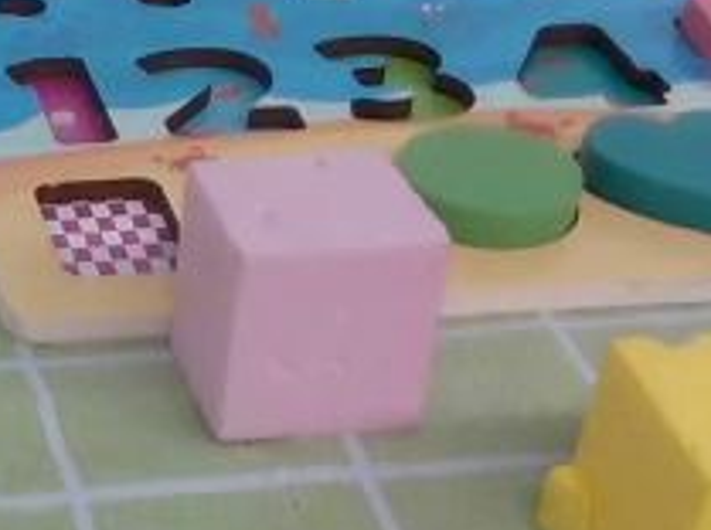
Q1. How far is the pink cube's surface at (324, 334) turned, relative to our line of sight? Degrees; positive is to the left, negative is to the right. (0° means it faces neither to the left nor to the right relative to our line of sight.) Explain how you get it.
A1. Normal (right, down, forward): x=0.32, y=0.47, z=-0.82
Result: -21

